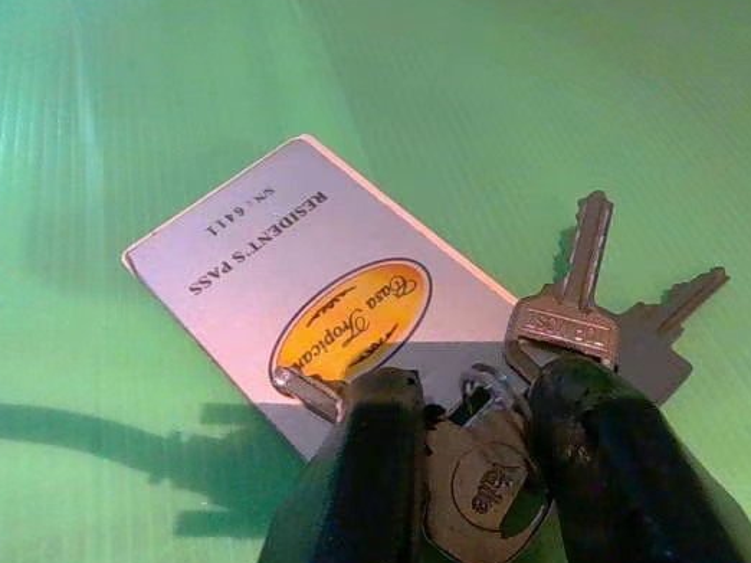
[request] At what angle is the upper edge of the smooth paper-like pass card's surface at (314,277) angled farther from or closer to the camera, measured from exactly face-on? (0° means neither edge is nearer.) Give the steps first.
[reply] Normal (right, down, forward): (-0.07, -0.59, -0.81)
Result: farther by 37 degrees
